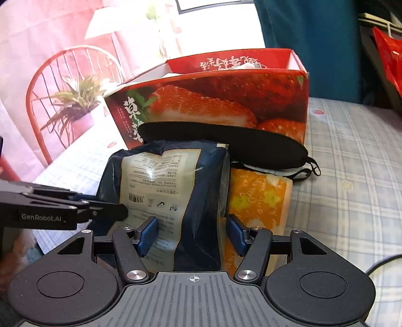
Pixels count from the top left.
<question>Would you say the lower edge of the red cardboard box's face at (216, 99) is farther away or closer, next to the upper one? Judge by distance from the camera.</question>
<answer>farther away</answer>
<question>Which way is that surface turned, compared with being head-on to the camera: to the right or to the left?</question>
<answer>to the left</answer>
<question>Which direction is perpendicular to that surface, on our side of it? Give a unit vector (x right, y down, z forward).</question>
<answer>x=-0.38, y=0.64, z=-0.67</answer>
